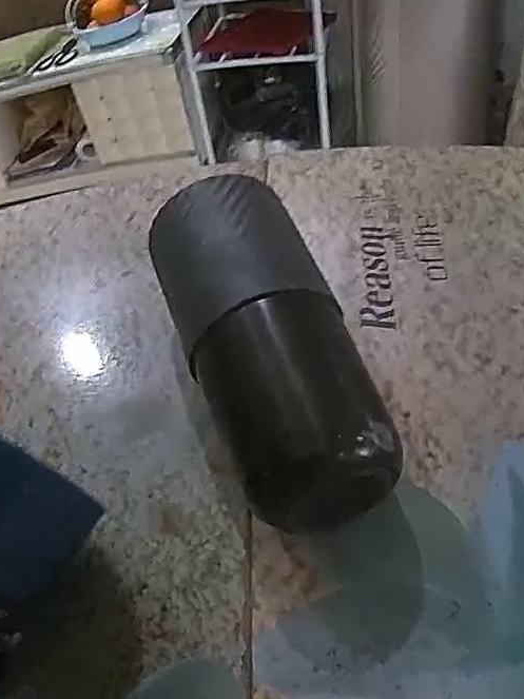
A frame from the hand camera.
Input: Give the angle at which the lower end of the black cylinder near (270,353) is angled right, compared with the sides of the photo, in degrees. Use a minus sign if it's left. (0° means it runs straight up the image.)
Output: 22
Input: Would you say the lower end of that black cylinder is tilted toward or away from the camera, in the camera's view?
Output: Toward
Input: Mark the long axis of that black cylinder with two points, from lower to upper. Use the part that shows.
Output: (339,528) and (201,180)
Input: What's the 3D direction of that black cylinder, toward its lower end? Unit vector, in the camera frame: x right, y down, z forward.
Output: [0.31, 0.79, -0.52]
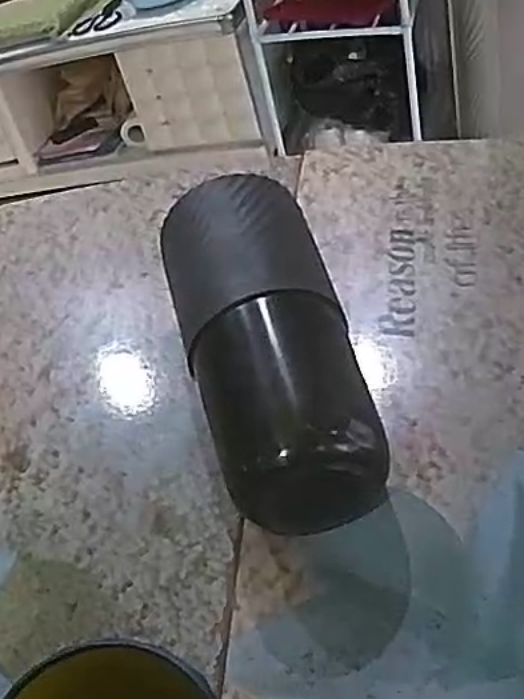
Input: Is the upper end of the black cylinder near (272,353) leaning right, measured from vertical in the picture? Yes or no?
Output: No
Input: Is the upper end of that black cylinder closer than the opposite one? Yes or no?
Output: No
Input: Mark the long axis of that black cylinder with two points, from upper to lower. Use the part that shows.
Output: (215,178) and (329,528)
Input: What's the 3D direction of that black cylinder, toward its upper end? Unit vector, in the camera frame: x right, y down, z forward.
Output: [-0.25, -0.77, 0.59]
